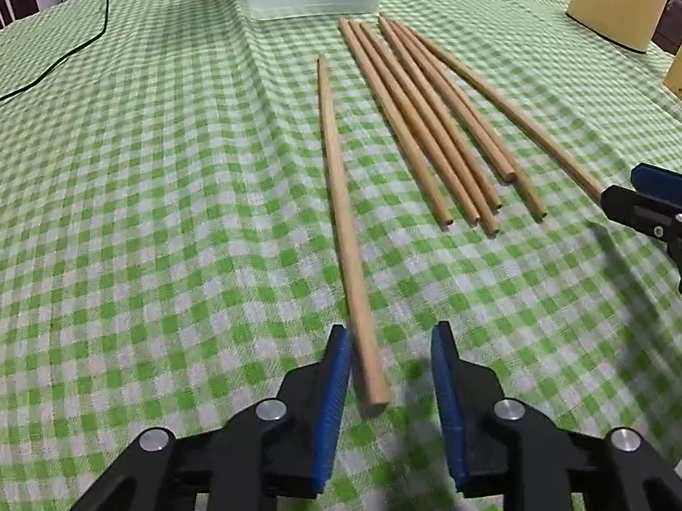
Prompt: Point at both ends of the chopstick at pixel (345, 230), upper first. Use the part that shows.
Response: (318, 55) and (378, 405)

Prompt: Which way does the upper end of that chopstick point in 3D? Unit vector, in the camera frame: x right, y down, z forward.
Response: [-0.12, -0.79, 0.60]

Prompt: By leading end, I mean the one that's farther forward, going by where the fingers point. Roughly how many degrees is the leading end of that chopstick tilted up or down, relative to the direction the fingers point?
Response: 36° up

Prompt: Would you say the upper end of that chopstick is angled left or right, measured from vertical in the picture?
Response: Left

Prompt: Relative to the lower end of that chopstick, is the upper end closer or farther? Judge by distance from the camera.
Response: Farther

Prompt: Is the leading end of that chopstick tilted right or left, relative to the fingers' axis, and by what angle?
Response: 14° left

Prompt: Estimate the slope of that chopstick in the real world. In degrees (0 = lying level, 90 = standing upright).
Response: 1°

